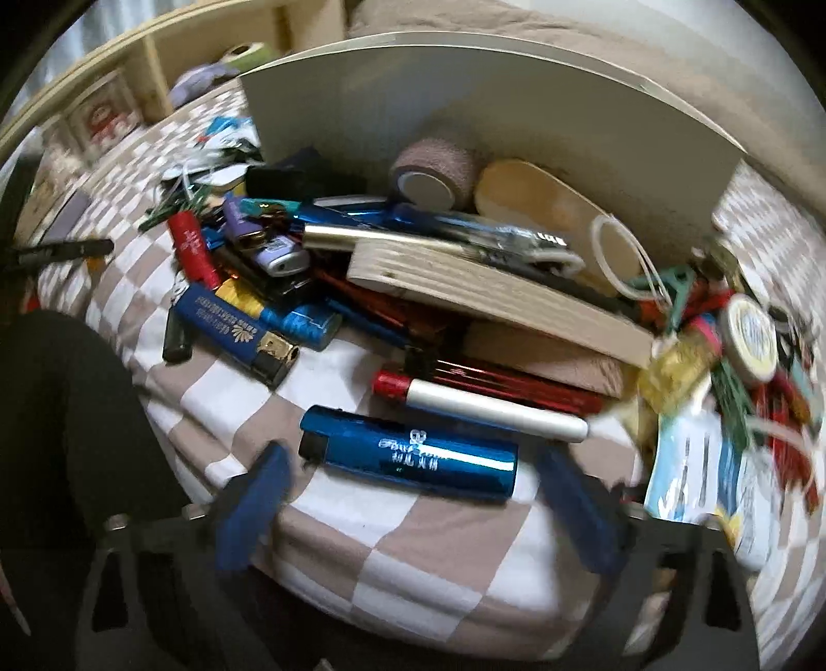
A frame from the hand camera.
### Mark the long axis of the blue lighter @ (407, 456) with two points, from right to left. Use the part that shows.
(517, 478) and (298, 427)

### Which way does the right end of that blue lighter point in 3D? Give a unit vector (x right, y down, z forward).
x=0.97, y=0.17, z=-0.18

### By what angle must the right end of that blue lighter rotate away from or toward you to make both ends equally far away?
Turn it away from me by 8°

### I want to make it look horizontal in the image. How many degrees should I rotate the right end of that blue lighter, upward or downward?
Turn it upward by 13°

